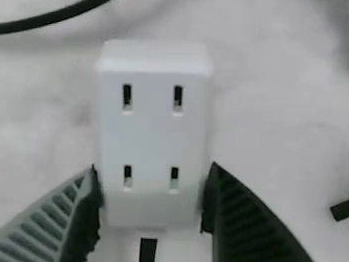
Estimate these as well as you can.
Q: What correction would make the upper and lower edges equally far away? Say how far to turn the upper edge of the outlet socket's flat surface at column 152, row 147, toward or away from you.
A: turn it away from me by 28 degrees
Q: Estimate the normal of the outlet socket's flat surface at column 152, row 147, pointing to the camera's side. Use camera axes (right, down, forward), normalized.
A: x=0.02, y=0.44, z=-0.90
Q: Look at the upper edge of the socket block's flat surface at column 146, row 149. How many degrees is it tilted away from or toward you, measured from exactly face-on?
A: toward me by 29 degrees
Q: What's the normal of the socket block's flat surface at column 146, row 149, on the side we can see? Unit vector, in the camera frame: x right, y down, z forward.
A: x=0.02, y=0.44, z=-0.90
